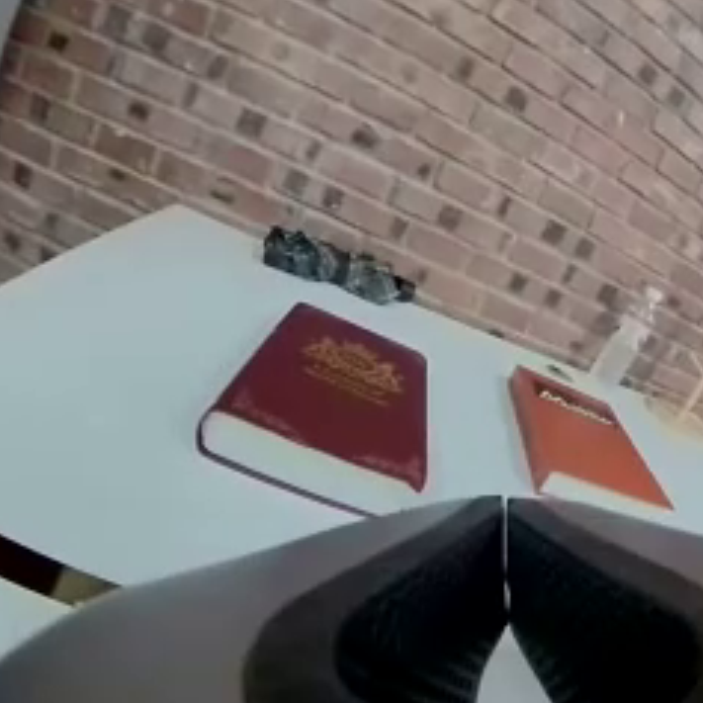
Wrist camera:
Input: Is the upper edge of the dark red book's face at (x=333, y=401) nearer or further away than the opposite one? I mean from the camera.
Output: further away
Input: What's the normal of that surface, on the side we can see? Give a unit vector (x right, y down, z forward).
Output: [0.36, -0.82, -0.45]
